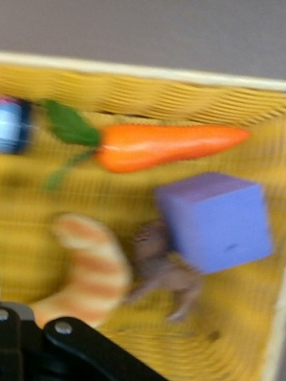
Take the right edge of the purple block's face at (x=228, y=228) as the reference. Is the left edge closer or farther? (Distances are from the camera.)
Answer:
closer
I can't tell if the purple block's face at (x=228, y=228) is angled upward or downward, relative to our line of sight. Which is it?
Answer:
down
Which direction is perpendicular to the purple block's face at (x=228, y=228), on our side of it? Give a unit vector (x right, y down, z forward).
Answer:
(0.40, 0.20, -0.90)
